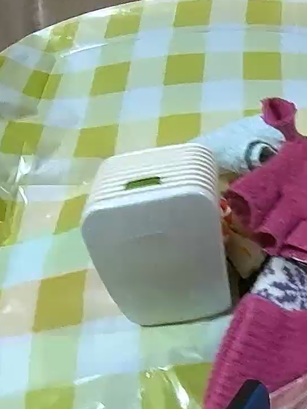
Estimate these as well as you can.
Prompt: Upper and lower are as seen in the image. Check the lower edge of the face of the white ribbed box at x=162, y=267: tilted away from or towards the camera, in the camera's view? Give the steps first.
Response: Normal (right, down, forward): [-0.05, 0.65, -0.76]
Result: away

